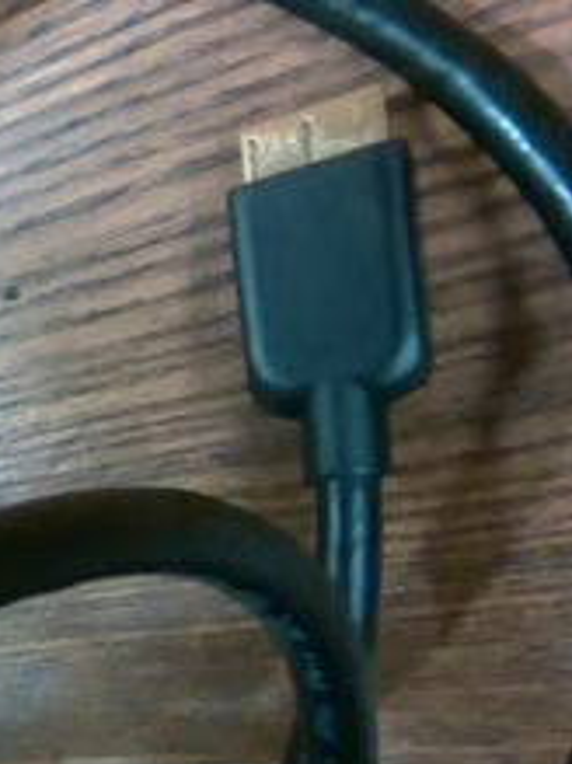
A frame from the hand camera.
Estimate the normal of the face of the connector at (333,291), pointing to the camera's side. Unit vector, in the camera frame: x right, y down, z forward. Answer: x=-0.14, y=-0.03, z=-0.99
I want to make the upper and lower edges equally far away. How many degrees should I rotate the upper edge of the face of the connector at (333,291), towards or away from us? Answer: Turn it 5 degrees towards us
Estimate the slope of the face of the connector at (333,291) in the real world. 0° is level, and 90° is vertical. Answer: 6 degrees
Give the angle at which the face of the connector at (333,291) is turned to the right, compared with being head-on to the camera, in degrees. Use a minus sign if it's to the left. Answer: -7
